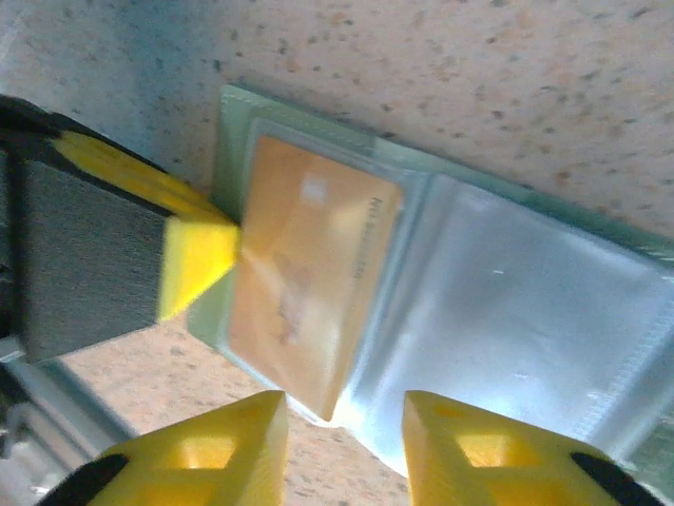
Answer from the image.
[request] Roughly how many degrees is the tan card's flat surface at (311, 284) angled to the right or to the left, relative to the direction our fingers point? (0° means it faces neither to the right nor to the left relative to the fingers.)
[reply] Left by 28 degrees.
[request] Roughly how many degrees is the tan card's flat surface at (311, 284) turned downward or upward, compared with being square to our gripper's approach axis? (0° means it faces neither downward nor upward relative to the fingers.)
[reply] Up by 10 degrees.
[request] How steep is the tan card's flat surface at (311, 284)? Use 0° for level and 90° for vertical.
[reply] 3 degrees.
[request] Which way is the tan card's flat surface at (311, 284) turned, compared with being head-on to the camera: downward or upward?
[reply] Down.
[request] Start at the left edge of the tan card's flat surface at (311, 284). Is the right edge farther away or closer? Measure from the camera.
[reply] Closer.
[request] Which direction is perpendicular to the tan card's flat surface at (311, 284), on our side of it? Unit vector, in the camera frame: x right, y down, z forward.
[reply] (-0.48, 0.24, -0.85)
